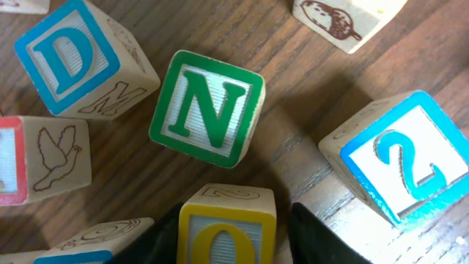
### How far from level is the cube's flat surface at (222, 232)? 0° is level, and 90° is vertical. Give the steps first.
Normal (right, down, forward): [-0.12, 0.01, -0.99]
Up: [-0.12, 0.00, -0.99]
Result: 1 degree.

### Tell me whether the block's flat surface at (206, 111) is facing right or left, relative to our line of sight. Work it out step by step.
Normal (right, down, forward): [-0.12, 0.01, -0.99]
Result: Left.

